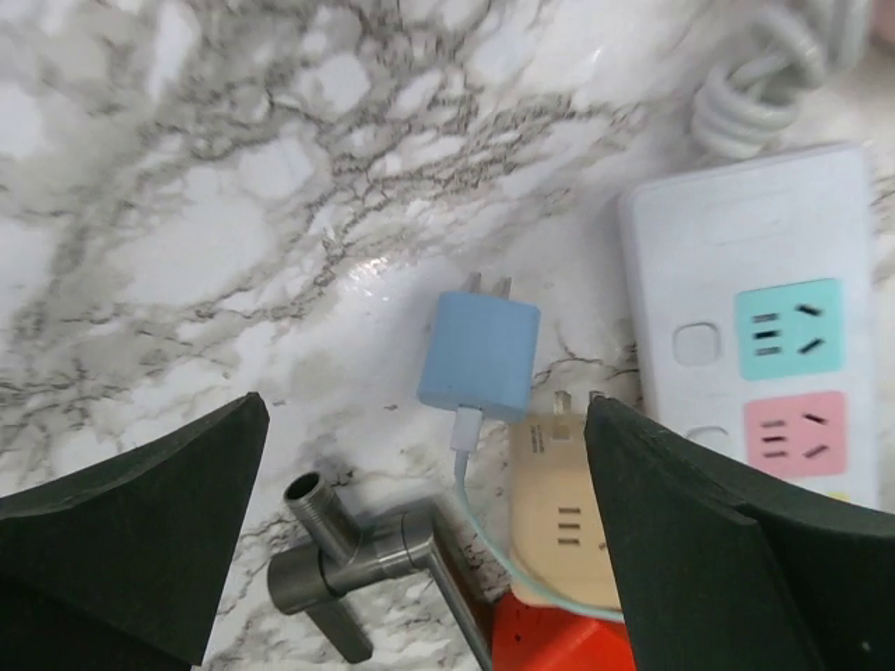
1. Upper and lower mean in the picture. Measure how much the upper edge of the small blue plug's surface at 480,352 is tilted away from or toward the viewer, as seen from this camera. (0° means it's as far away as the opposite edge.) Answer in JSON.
{"direction": "away", "degrees": 15}
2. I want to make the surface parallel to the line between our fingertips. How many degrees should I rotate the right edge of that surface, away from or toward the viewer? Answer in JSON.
{"turn": "none", "degrees": 0}
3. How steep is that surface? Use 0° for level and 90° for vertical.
31°
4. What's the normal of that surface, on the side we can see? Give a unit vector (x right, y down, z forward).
(-0.01, -0.29, -0.96)
